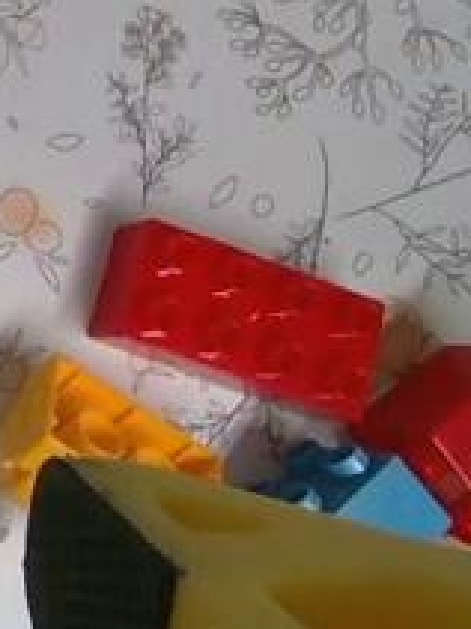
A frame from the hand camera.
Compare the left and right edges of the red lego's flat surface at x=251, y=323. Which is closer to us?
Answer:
Left.
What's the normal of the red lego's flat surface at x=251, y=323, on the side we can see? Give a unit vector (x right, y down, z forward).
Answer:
(0.45, 0.02, -0.89)
